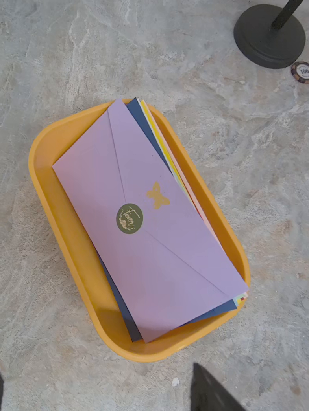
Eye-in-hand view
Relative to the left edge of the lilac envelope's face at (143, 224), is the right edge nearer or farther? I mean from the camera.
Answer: Nearer
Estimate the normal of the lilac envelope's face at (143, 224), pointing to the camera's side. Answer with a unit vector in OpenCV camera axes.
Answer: x=-0.25, y=-0.08, z=-0.96
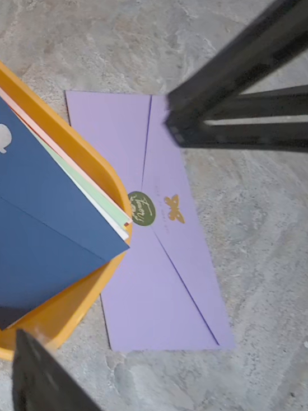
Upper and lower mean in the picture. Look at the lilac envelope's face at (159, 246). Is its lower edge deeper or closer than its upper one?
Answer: Closer
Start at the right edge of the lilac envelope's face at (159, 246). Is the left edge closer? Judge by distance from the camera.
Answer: Yes
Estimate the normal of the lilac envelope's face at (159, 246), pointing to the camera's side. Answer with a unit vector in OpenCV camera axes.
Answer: x=0.63, y=-0.19, z=-0.75
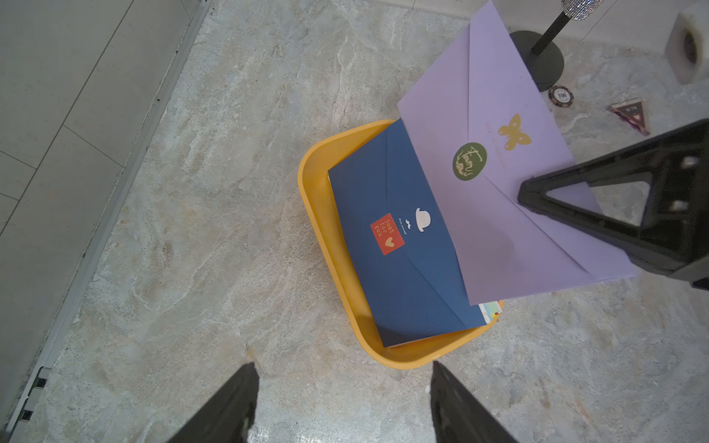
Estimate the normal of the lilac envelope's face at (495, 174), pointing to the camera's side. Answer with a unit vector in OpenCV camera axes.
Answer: x=-0.72, y=0.09, z=-0.69
